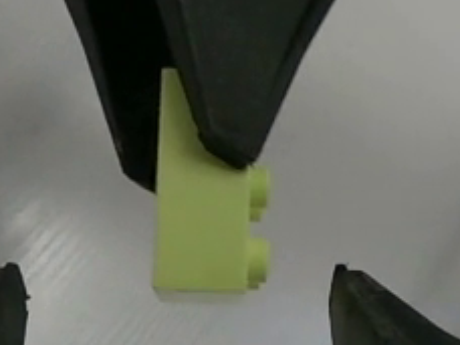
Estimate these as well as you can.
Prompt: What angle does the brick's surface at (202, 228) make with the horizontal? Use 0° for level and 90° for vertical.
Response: 24°

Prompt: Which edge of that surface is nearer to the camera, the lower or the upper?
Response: the lower edge

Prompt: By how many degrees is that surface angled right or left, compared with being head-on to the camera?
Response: 0°

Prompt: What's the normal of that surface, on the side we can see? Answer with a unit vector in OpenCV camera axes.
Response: x=0.04, y=-0.23, z=-0.97

